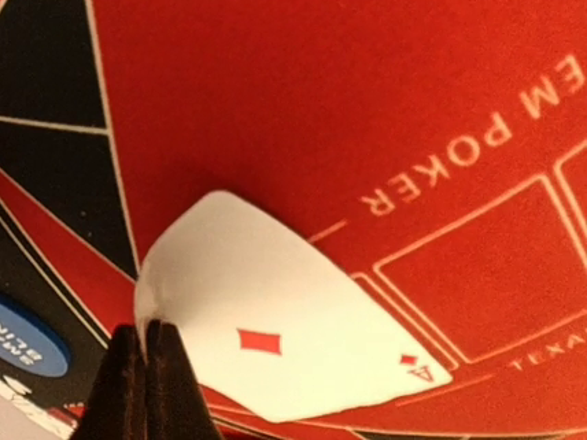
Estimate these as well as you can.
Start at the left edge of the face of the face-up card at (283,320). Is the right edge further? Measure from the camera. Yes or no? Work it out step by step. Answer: Normal (right, down, forward): [-0.10, 0.68, -0.72]
Result: no
